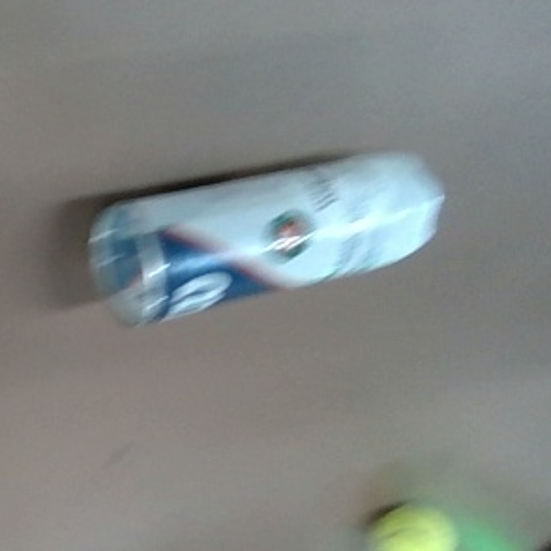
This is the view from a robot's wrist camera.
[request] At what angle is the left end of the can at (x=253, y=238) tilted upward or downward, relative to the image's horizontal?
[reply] 13° down
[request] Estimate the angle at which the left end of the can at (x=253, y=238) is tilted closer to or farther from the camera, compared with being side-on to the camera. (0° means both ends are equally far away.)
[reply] 37° closer
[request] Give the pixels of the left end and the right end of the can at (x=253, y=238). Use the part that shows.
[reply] (x=90, y=274) and (x=443, y=195)
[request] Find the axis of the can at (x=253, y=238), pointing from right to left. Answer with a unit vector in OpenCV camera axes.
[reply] x=-0.79, y=0.18, z=-0.59
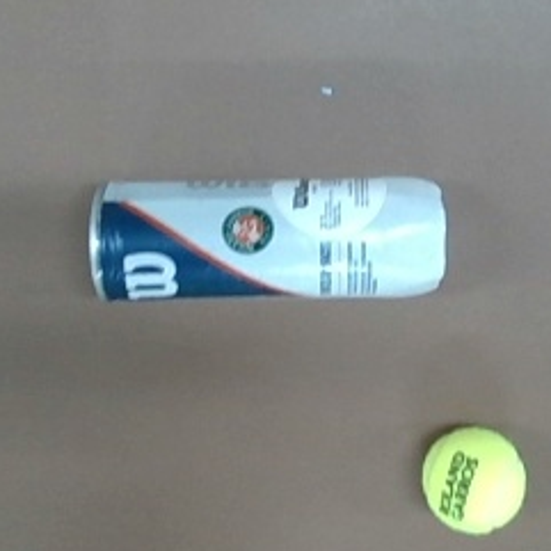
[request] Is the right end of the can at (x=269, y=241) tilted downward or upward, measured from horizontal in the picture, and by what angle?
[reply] 1° up
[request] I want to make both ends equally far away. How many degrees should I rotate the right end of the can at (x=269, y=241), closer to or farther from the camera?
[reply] turn it 2° farther from the camera
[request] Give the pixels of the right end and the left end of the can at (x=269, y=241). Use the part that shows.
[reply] (x=444, y=238) and (x=90, y=245)
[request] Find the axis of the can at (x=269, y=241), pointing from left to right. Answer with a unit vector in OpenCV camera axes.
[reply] x=1.00, y=-0.02, z=-0.04
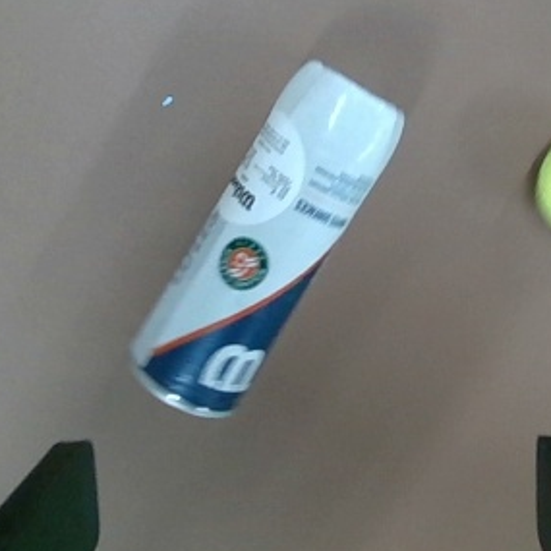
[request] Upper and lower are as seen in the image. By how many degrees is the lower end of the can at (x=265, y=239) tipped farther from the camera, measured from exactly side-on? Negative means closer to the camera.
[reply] 14
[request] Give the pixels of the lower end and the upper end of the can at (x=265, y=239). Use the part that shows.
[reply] (x=169, y=403) and (x=356, y=84)
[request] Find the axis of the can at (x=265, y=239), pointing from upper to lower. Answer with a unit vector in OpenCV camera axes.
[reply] x=-0.49, y=0.83, z=0.27
